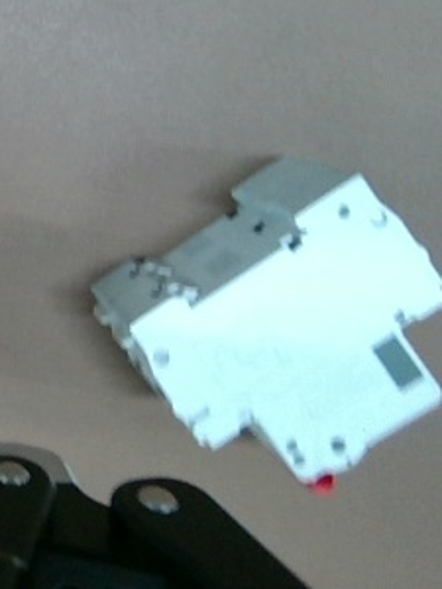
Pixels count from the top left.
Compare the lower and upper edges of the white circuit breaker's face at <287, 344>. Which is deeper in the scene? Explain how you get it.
Normal (right, down, forward): x=0.41, y=0.32, z=-0.86
Result: Lower.

